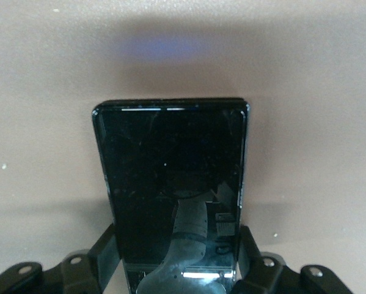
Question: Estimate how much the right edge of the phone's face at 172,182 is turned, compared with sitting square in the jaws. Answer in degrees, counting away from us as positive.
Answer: -2

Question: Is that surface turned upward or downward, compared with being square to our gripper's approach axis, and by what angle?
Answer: 16 degrees down

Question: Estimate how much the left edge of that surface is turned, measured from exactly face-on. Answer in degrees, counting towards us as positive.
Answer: -8

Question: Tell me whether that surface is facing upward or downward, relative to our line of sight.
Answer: down

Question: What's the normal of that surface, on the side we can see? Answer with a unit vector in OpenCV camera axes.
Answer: x=-0.08, y=0.38, z=-0.92

